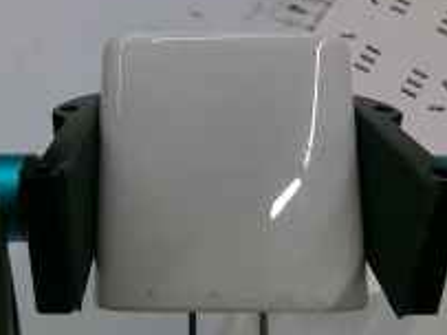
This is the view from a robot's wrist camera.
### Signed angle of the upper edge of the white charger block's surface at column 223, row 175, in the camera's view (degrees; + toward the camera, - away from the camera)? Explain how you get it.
Normal (right, down, forward): [0.05, -0.05, -1.00]
Result: -2

